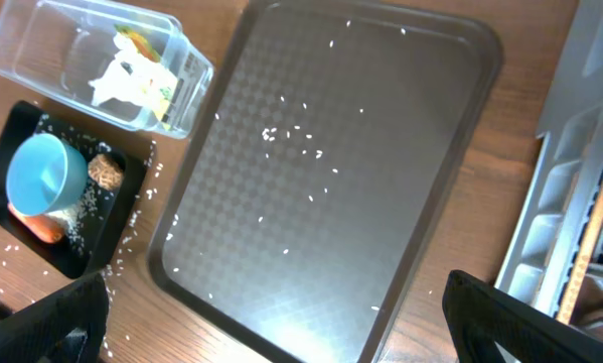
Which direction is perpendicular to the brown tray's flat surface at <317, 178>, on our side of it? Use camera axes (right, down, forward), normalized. (-0.27, -0.12, -0.95)
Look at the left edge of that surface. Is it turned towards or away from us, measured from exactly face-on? away
